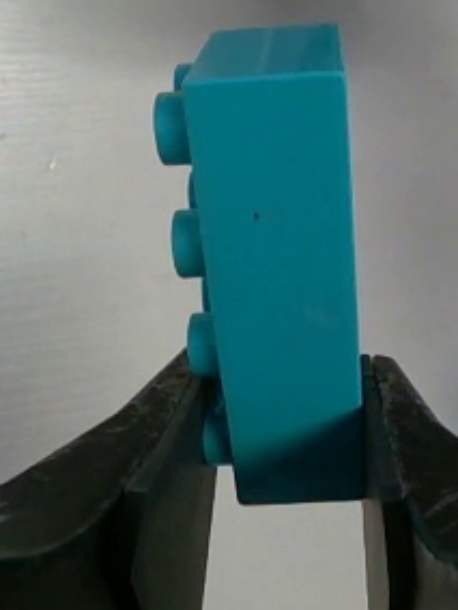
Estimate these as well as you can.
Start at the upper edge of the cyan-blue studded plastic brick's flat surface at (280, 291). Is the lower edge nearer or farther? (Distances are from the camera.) Farther
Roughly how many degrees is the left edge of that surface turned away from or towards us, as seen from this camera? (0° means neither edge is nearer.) 1° away from us
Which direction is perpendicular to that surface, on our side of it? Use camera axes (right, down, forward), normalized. (-0.06, 0.48, -0.88)
